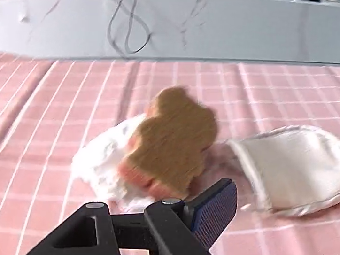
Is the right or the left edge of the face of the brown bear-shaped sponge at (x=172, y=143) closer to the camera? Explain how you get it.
Normal (right, down, forward): (0.40, -0.46, -0.79)
Result: Left

